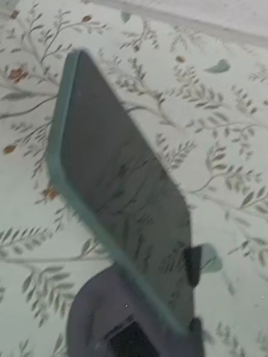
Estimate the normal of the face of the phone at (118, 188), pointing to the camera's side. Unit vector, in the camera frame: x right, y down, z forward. [0.89, -0.18, -0.42]
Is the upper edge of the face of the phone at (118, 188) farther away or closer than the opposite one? Farther away
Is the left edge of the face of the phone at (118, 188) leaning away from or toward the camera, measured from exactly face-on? Toward
